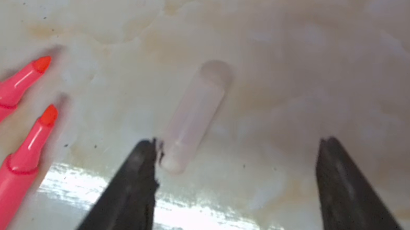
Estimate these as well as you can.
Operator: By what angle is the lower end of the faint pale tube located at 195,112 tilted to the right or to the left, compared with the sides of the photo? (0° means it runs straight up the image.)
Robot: 25 degrees left
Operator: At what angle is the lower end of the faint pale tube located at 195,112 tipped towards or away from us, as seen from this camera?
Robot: 16 degrees away
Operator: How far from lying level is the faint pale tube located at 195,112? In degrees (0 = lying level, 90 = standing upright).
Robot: 0 degrees
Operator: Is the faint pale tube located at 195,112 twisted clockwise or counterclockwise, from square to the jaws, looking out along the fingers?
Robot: CW
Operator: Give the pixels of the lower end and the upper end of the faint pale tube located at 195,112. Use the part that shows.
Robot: 167,171 and 220,59
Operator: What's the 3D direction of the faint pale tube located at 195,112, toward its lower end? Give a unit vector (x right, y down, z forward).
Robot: x=-0.45, y=0.85, z=0.26
